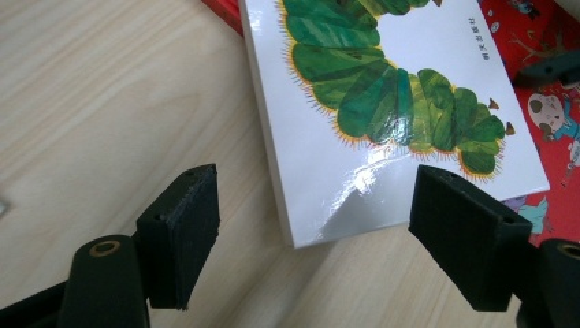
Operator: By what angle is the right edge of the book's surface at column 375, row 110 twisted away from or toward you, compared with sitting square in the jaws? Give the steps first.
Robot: Normal (right, down, forward): (0.19, -0.22, -0.96)
Line between the fingertips: (1.00, 0.00, 0.00)
Result: 11° away.
